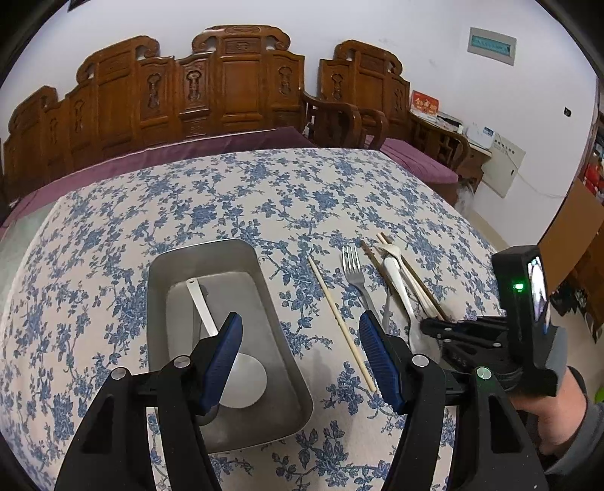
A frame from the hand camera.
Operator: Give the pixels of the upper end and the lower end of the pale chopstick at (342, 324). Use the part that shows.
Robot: (308, 256) and (374, 392)
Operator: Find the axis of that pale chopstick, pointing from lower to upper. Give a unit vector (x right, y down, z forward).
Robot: (-0.34, -0.69, 0.64)
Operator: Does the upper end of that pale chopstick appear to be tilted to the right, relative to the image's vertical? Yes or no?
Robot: No.
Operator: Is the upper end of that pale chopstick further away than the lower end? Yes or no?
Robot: Yes.
